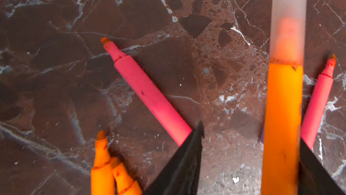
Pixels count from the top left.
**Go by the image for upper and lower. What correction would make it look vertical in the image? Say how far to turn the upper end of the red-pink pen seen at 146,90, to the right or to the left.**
turn it right by 39 degrees

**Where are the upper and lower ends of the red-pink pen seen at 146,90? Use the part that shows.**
103,37 and 186,139

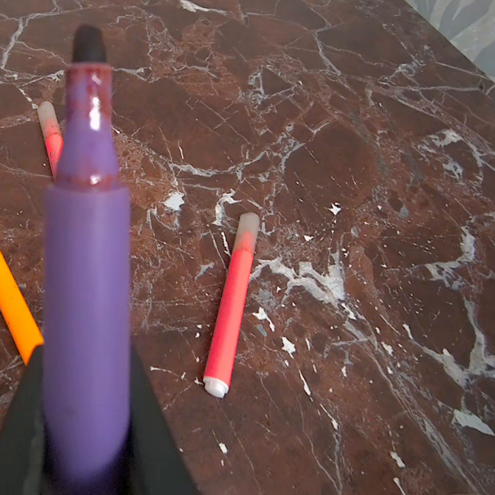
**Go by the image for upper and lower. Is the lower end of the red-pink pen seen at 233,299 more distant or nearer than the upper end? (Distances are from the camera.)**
nearer

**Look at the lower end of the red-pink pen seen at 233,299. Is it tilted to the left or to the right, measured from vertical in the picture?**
left

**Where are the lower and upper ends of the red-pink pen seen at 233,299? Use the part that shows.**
212,395 and 252,212

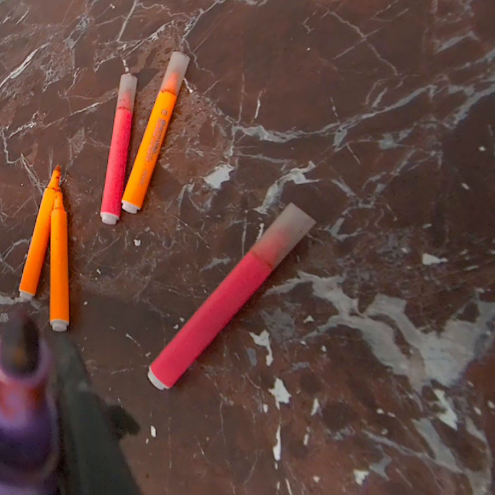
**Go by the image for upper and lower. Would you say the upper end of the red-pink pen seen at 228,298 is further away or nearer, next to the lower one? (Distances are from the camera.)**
nearer

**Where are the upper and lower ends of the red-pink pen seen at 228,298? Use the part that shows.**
303,211 and 154,385

